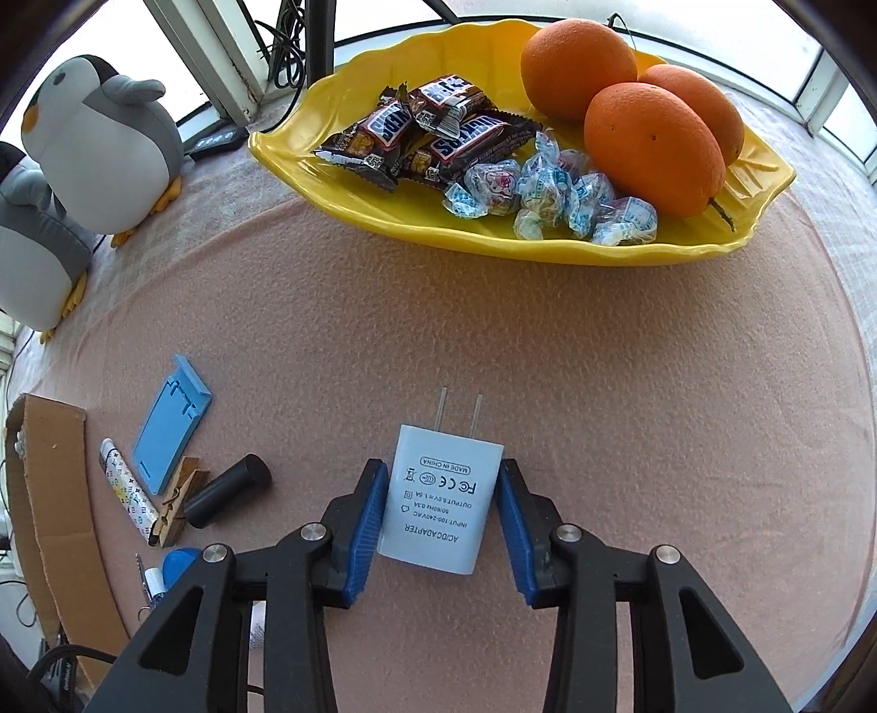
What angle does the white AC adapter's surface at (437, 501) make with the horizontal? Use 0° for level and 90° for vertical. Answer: 5 degrees
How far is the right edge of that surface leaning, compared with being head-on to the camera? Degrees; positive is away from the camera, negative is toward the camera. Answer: -1
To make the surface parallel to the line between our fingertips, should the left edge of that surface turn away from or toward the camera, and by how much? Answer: turn it toward the camera by 1 degree
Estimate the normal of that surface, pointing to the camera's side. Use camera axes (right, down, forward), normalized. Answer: [-0.02, -0.32, -0.95]
